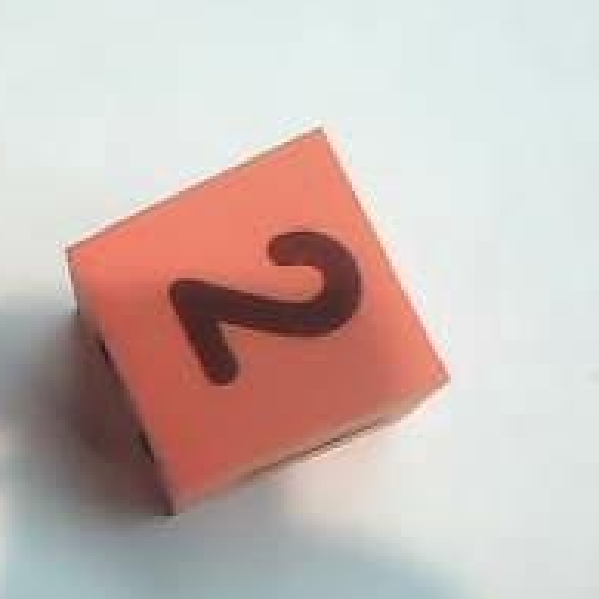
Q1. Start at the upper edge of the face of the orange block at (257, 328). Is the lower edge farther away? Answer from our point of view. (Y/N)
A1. N

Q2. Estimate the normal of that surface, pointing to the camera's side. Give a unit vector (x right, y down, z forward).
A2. x=0.08, y=-0.23, z=-0.97

